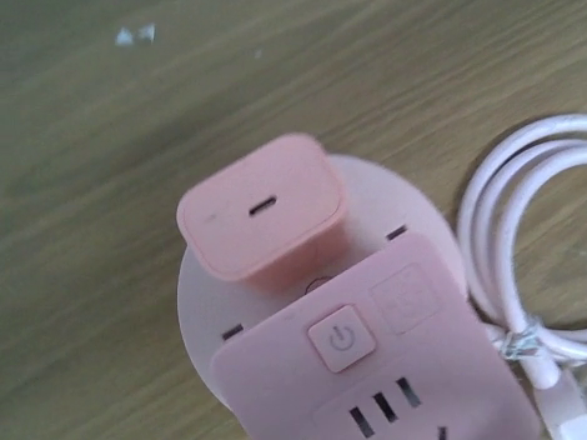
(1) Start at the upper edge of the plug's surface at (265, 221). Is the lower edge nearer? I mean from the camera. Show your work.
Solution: Normal (right, down, forward): x=-0.12, y=-0.18, z=-0.98
Result: Yes
